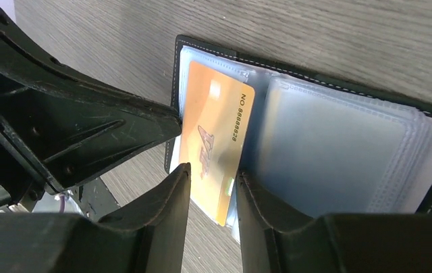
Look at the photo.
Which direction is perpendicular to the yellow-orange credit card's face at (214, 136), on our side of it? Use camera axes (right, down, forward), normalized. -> (-0.71, 0.15, -0.69)
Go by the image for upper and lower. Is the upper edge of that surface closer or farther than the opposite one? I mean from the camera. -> closer
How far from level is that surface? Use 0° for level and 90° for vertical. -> 2°
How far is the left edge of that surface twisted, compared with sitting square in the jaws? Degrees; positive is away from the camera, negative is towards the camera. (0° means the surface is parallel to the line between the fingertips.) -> 45
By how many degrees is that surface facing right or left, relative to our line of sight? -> 46° left
